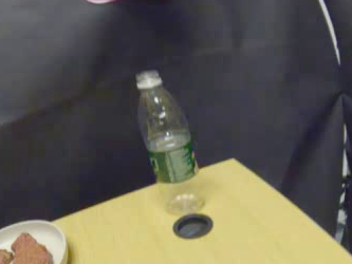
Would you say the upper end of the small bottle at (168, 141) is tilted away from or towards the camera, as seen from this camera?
Towards the camera
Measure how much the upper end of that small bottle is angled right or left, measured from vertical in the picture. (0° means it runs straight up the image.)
15 degrees left
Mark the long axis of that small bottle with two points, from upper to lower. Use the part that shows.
(146, 71) and (185, 213)
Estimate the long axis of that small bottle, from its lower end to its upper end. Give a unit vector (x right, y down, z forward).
x=-0.20, y=-0.96, z=-0.17
